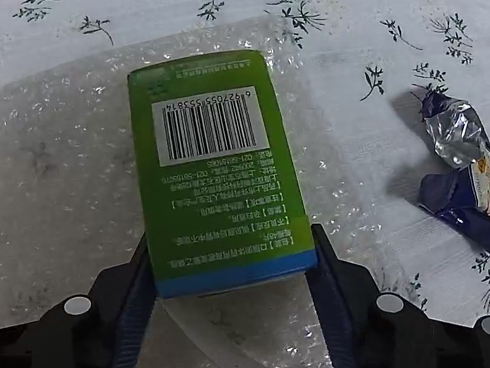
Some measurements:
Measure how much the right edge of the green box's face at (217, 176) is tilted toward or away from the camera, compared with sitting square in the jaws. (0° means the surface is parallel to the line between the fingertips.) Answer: 2° away
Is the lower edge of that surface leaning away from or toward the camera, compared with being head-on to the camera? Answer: toward
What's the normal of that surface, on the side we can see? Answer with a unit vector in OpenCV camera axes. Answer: x=0.08, y=-0.24, z=-0.97
